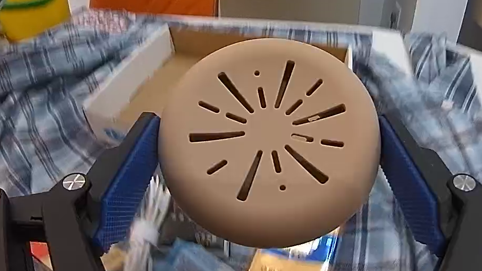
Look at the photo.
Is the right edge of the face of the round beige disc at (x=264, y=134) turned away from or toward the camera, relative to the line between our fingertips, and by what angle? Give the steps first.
Normal (right, down, forward): (-0.10, -0.36, -0.93)
Line between the fingertips: (1.00, 0.02, -0.08)
Result: 2° toward the camera.
